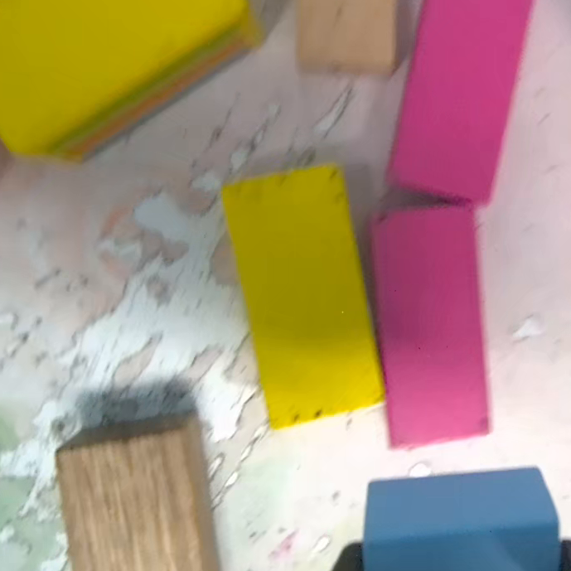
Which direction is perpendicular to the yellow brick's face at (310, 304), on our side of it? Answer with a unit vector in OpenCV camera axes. (-0.09, 0.12, -0.99)
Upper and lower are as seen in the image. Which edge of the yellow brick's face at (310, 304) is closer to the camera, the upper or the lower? Upper.
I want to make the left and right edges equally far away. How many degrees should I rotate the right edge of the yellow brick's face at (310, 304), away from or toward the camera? Turn it 3° away from the camera.
